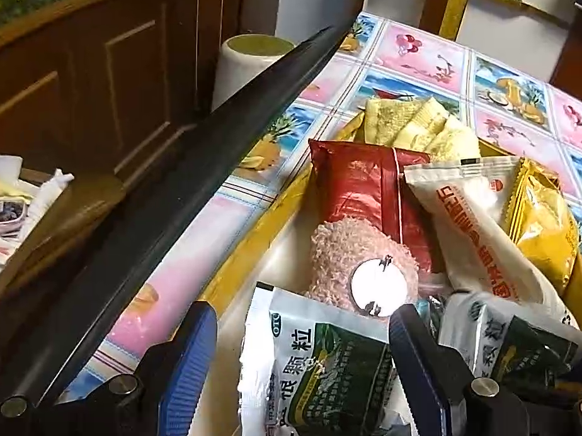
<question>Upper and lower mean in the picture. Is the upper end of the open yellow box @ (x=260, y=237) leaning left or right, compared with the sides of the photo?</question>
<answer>Right.</answer>
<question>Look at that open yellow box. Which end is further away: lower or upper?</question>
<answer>The upper end.</answer>
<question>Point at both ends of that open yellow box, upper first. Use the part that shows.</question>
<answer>(x=313, y=169) and (x=208, y=307)</answer>
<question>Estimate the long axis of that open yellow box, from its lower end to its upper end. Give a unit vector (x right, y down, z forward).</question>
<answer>(0.44, -0.60, 0.67)</answer>
